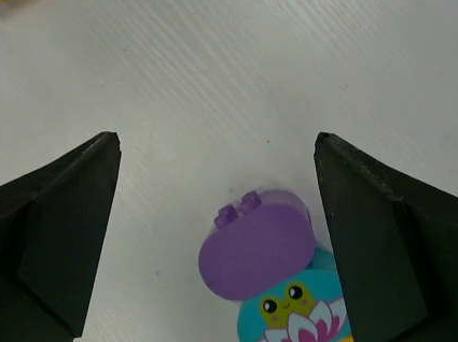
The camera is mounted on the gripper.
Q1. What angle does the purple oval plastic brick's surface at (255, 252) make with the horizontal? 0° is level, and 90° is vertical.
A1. 1°.

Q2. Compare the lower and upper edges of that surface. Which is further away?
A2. The lower edge.

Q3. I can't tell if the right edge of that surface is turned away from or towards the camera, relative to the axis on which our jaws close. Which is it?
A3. Towards the camera.

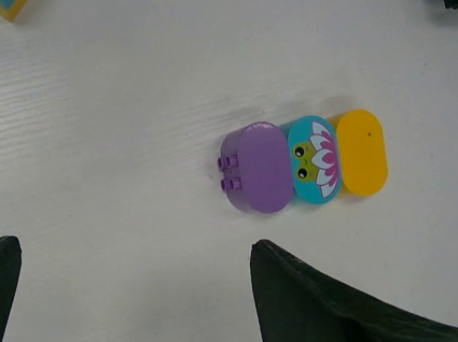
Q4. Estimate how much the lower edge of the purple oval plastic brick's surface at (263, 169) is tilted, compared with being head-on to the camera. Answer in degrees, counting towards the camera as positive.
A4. 3

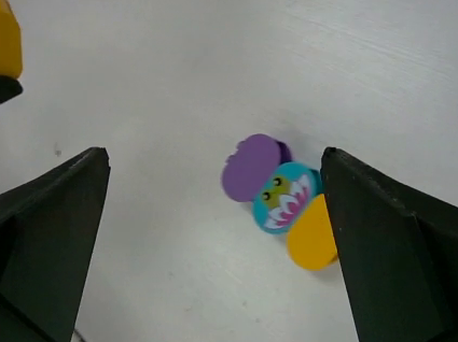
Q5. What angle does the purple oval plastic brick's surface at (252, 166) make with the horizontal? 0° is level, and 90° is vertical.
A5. 1°.

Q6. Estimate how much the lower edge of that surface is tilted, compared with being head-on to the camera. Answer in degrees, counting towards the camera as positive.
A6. 3

